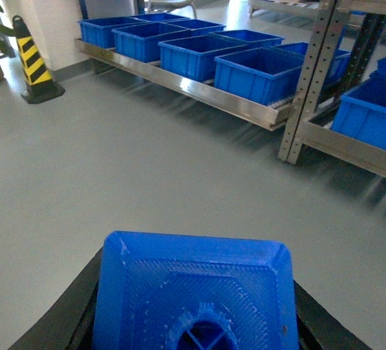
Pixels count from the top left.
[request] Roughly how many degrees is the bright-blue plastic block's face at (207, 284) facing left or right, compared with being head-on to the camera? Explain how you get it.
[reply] Normal (right, down, forward): [0.11, -0.27, -0.96]
Result: 9° right
